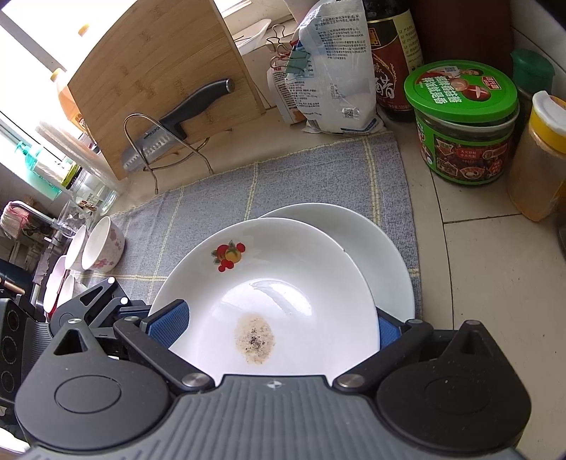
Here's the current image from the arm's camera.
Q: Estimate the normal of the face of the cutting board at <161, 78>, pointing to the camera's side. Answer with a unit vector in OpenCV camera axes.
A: [-0.30, 0.62, -0.73]
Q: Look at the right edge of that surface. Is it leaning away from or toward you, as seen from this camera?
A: Toward.
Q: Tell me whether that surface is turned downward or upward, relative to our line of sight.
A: Down.
